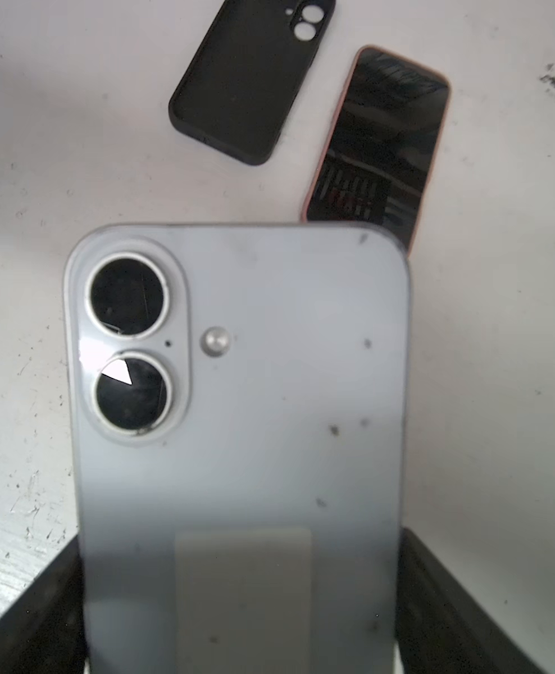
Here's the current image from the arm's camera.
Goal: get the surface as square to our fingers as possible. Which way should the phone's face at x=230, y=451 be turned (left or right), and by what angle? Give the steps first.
Normal (right, down, forward): (0.17, 0.12, -0.98)
Fingers: (-0.09, -0.46, 0.88)
Result: Turn it left by 5 degrees.
